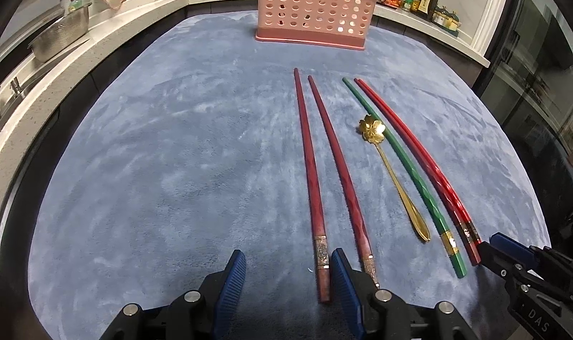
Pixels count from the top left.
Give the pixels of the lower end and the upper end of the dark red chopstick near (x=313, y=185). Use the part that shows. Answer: (x=325, y=302) and (x=295, y=68)
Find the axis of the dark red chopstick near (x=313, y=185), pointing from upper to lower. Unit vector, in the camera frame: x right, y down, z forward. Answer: x=0.05, y=0.80, z=-0.60
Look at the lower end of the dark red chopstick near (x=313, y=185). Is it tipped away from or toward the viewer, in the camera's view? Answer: toward
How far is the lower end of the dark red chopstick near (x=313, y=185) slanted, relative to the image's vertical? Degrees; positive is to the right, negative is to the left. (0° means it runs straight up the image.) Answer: 7
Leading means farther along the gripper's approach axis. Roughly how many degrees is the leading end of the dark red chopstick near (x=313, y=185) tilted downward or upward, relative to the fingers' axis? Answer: 45 deg up
